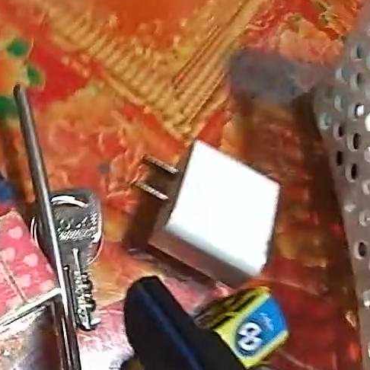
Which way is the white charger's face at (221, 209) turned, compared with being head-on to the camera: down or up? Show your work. Normal (right, down, forward): x=0.41, y=-0.43, z=-0.80
Result: up
